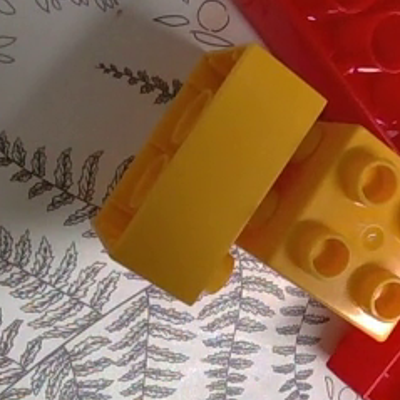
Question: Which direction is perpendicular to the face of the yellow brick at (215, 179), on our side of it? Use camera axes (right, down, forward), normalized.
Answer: (0.24, 0.13, -0.96)

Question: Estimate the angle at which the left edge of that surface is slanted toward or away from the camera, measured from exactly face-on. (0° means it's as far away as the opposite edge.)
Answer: toward the camera by 15 degrees

